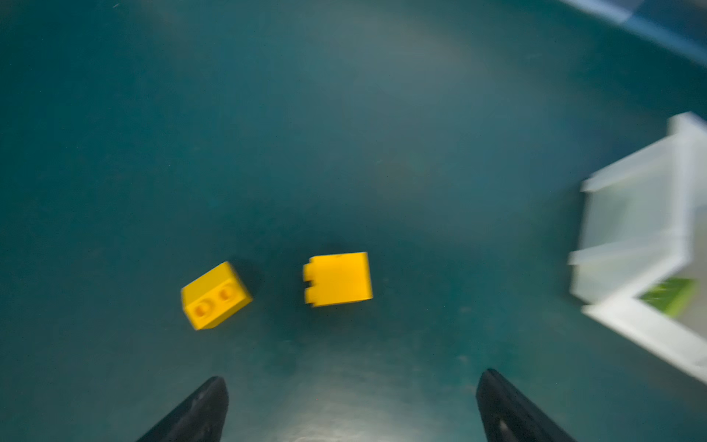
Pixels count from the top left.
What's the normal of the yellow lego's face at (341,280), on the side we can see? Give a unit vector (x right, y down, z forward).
x=0.22, y=-0.34, z=-0.92
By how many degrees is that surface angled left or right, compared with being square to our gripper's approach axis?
14 deg right
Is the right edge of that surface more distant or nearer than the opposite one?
more distant
